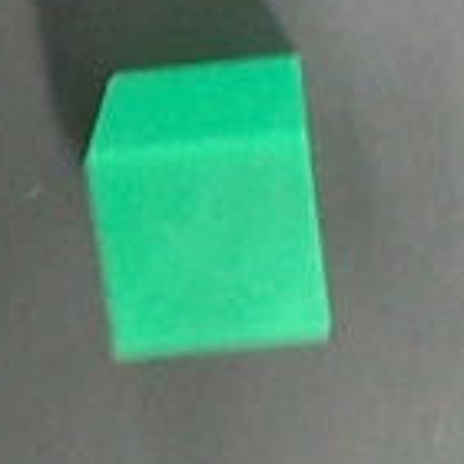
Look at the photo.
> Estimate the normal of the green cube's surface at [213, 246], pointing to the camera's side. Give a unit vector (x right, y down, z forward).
[-0.03, 0.39, -0.92]
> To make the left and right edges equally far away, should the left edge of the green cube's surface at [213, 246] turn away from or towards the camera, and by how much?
turn it towards the camera by 2 degrees
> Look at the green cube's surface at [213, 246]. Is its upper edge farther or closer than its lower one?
closer
